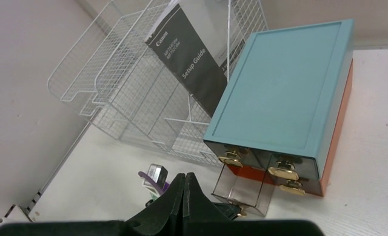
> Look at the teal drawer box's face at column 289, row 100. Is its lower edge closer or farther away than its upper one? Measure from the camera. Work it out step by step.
Normal (right, down, forward): [-0.48, -0.56, -0.67]
Result: Closer
